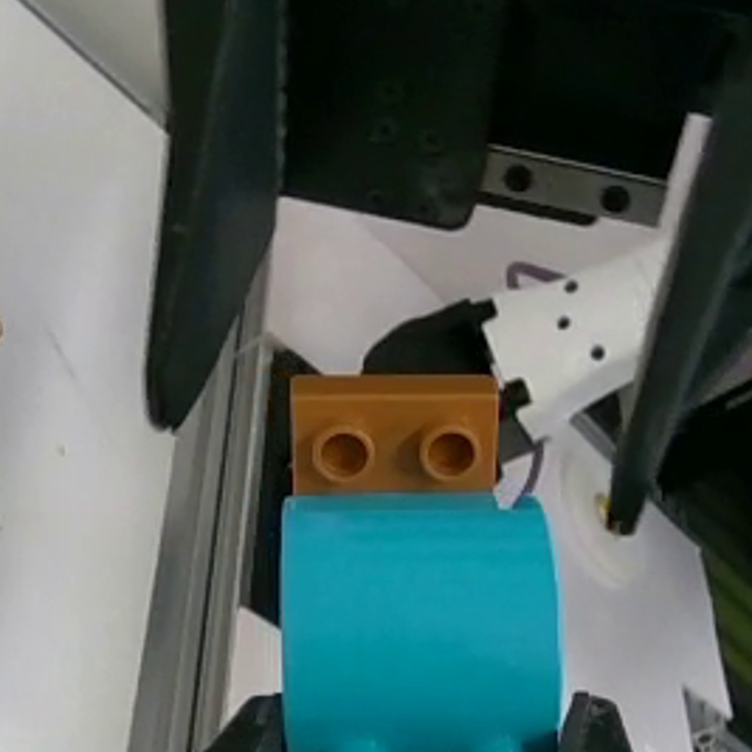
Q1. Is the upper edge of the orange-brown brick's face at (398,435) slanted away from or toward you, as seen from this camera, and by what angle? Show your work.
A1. Normal (right, down, forward): (-0.08, -0.01, -1.00)
Result: toward me by 3°

